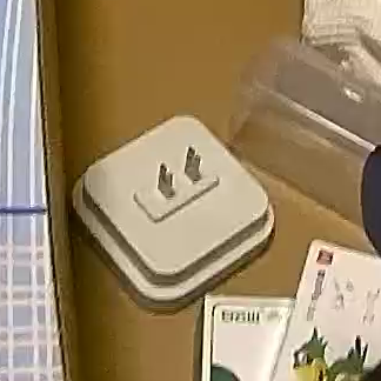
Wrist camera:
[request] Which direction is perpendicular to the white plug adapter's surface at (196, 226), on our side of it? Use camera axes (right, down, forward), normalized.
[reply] x=0.10, y=-0.45, z=-0.89
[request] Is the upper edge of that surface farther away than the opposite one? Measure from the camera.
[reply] Yes.
